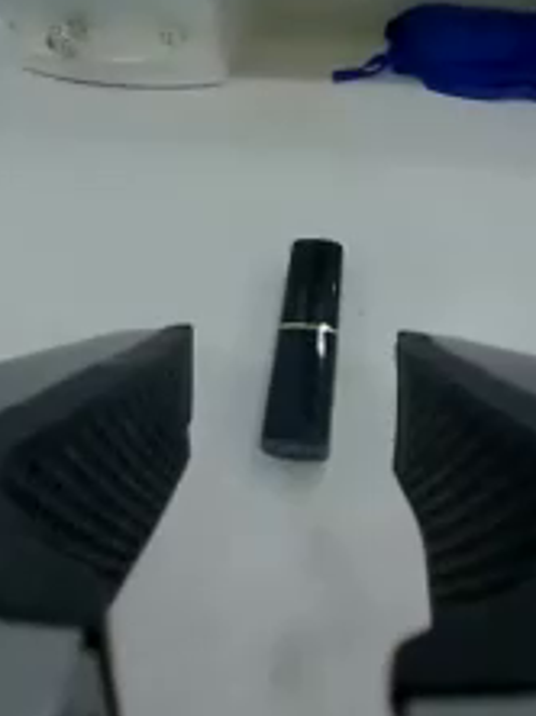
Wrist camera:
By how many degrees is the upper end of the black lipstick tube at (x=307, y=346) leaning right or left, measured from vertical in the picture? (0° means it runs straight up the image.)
7° right.

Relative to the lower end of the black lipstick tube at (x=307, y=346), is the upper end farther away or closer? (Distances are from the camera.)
Farther away.

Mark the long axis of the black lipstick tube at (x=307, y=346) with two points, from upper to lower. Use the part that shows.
(x=320, y=239) and (x=292, y=460)

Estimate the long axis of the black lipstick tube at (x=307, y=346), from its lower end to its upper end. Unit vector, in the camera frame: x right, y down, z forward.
[0.16, -0.92, 0.36]

